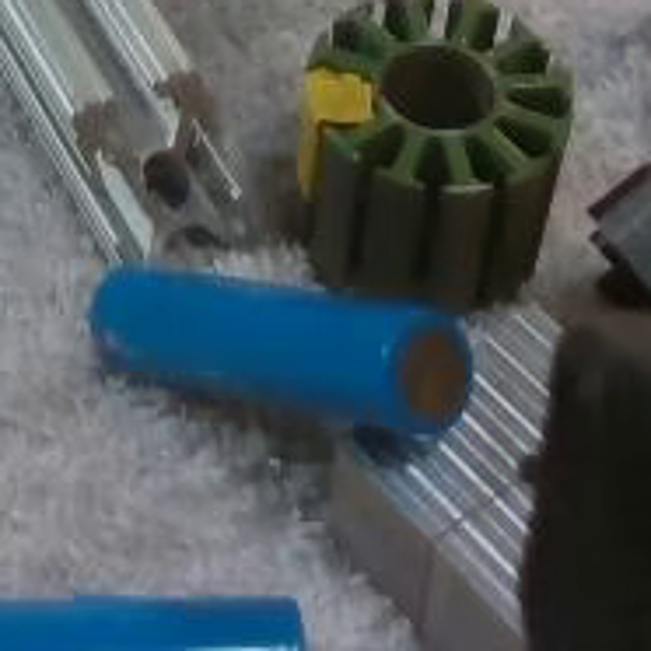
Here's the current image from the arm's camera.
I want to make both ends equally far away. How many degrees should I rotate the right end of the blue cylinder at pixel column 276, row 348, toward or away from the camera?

Turn it 39° away from the camera

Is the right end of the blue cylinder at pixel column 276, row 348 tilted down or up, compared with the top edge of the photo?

Down

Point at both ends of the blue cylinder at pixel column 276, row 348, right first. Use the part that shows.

column 470, row 385 and column 91, row 313

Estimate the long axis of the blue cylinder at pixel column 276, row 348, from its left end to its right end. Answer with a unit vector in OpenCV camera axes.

x=0.79, y=0.11, z=-0.60

